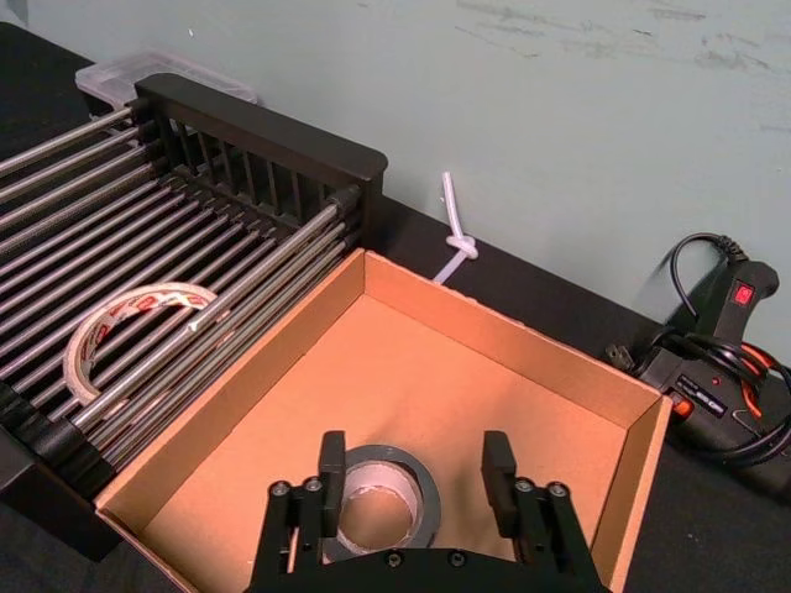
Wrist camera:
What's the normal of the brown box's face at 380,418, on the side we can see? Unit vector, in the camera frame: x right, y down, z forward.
[0.05, -0.68, -0.73]
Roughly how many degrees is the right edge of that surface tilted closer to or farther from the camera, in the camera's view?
1 deg farther
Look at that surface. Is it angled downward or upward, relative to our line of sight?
up
